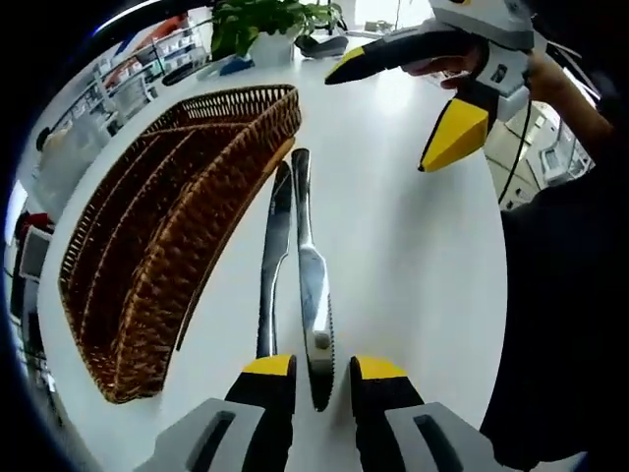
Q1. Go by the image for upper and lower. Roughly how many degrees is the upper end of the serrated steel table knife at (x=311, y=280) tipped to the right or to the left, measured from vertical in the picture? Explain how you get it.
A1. Ends: upper (x=298, y=149); lower (x=329, y=409)
Result: 7° left

